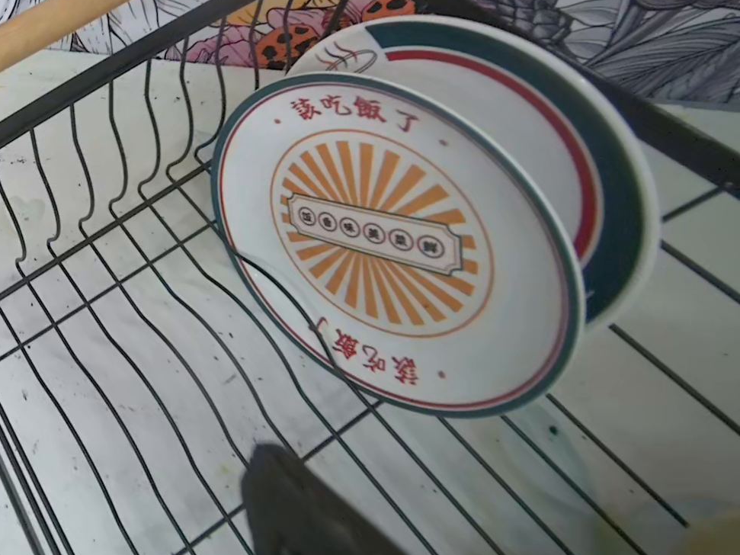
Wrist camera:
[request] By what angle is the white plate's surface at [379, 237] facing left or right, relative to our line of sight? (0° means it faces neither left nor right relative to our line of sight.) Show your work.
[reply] Normal (right, down, forward): x=-0.53, y=0.45, z=-0.71
Result: 35° left.
